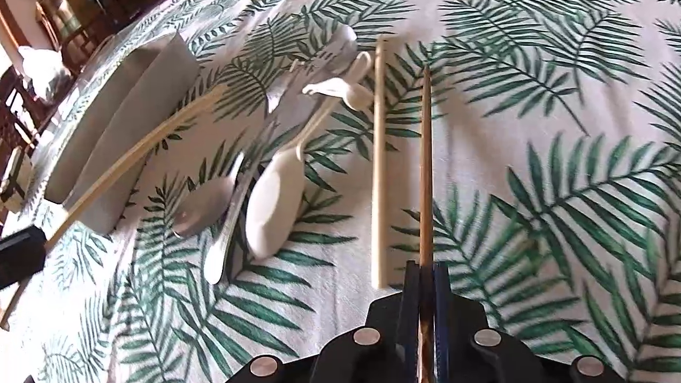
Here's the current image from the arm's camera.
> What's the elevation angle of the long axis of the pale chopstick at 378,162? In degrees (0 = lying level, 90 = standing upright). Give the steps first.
Ends: lower 380,288; upper 382,37
Axis, upper to lower (right, down, forward): x=-0.06, y=0.86, z=-0.50
Up: x=-0.33, y=-0.51, z=-0.80
Result: 1°
